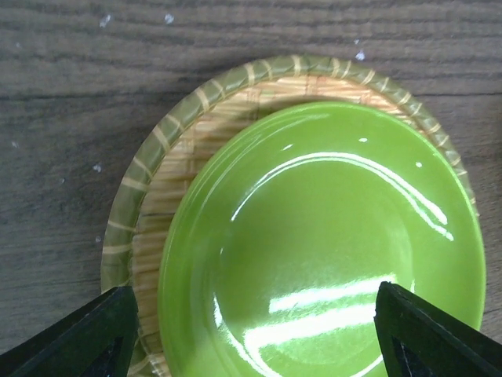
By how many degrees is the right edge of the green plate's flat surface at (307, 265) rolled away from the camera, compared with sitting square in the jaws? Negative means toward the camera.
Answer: 16
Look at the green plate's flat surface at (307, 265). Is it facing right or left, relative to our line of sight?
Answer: right
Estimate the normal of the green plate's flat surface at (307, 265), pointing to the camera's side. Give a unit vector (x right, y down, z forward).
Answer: x=0.27, y=0.01, z=-0.96
